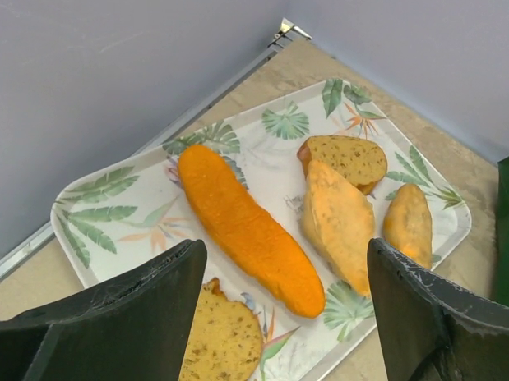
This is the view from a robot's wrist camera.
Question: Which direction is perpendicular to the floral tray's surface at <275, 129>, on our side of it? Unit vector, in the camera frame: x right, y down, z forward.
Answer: x=0.17, y=-0.49, z=-0.86

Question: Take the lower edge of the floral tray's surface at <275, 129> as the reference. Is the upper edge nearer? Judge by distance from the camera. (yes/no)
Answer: No.

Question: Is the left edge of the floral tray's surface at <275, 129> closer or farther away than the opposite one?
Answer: Closer.

